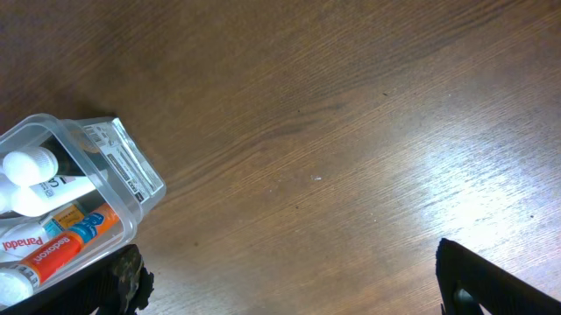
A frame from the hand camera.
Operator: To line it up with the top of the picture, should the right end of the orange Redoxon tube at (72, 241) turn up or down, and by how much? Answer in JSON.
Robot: {"turn": "down", "degrees": 37}
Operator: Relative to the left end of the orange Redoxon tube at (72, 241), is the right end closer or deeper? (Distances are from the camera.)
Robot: Deeper
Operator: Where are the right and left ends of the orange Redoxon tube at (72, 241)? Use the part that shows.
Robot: (113, 211) and (21, 279)
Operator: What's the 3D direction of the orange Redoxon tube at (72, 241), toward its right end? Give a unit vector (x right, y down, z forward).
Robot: [0.08, -0.30, 0.95]
